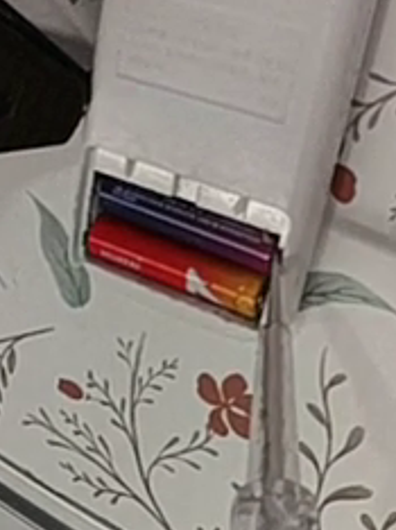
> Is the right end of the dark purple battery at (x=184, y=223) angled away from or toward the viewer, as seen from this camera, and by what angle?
toward by 22°
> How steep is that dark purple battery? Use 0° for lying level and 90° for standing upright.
3°
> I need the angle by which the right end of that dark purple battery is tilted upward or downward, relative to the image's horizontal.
down by 20°
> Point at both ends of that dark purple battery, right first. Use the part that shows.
(x=276, y=256) and (x=91, y=191)
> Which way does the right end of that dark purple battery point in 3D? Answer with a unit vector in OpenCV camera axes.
(0.89, 0.33, -0.33)
